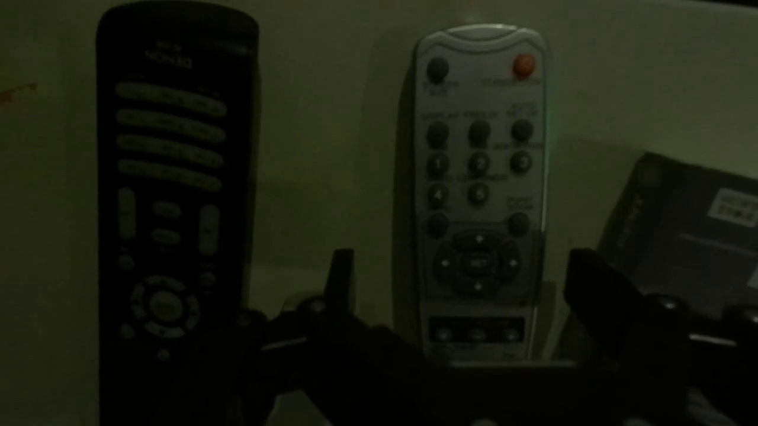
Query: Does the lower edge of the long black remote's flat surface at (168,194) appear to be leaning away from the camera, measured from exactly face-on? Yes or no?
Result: Yes.
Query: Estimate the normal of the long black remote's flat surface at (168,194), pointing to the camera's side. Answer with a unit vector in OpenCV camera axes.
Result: (-0.06, 0.25, -0.97)
